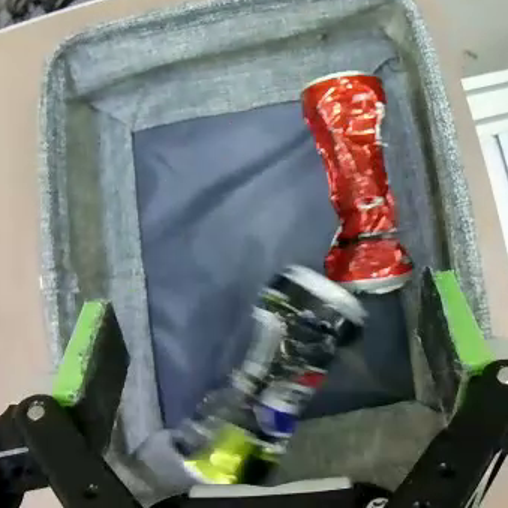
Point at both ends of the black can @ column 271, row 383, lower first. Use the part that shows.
column 211, row 491 and column 327, row 272
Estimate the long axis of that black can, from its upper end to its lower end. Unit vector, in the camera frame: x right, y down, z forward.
[-0.45, 0.89, -0.11]
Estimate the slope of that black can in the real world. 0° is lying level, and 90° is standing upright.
6°
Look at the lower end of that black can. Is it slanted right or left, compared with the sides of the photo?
left
